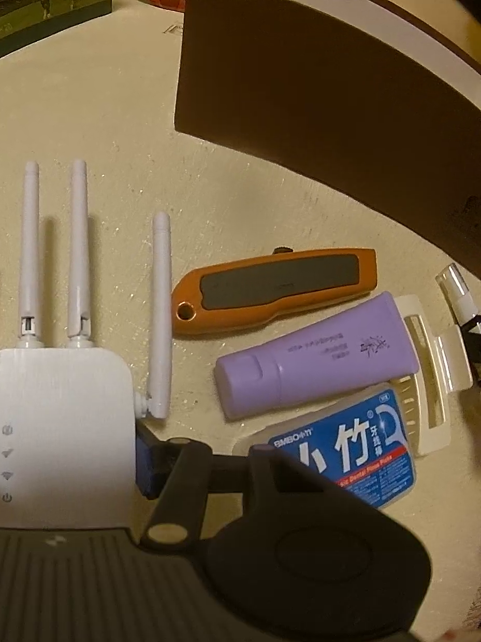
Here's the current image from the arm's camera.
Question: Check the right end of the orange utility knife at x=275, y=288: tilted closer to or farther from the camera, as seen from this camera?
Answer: farther from the camera

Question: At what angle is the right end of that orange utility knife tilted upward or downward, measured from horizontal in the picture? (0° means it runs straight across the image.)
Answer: upward by 12°

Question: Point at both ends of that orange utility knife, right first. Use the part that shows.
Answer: x=378, y=266 and x=169, y=311

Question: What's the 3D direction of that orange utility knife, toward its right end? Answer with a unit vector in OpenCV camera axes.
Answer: (0.87, -0.20, 0.45)

